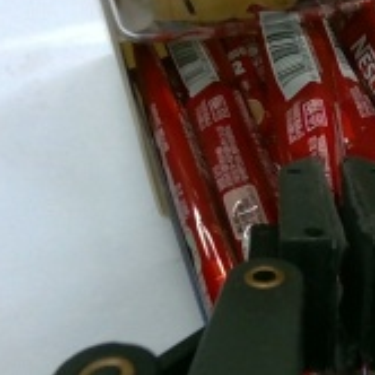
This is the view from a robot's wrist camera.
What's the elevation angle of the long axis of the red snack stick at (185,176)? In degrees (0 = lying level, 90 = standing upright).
13°.
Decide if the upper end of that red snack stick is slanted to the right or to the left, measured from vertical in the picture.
To the left.
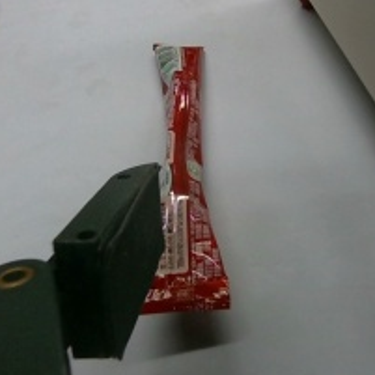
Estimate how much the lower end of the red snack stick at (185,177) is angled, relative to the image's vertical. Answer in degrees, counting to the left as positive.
-3
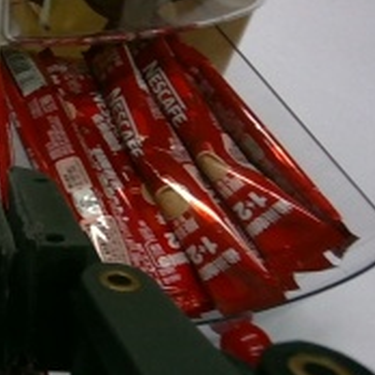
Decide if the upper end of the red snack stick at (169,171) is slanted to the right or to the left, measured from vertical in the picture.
To the left.
